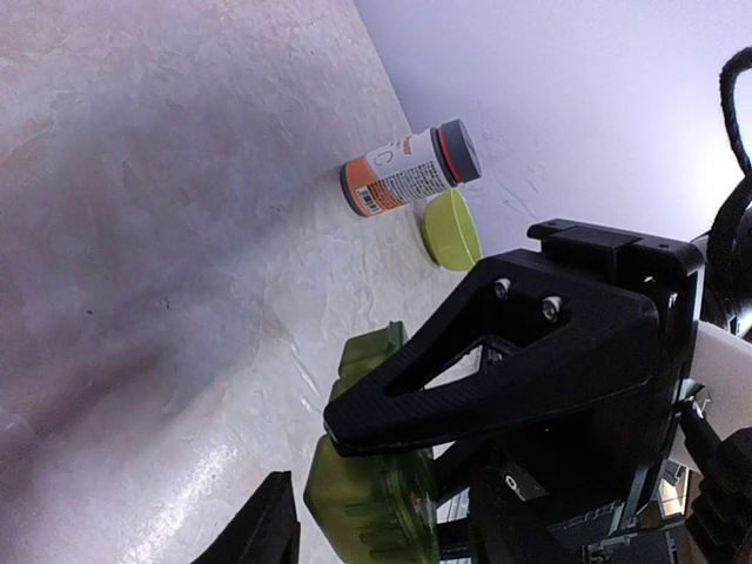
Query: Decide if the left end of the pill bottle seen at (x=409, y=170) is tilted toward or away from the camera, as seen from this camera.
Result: away
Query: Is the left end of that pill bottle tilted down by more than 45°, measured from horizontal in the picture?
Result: no
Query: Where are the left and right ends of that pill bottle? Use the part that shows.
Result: (x=346, y=198) and (x=472, y=144)
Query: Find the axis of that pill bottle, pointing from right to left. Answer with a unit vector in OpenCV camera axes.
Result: (-0.87, 0.30, 0.40)
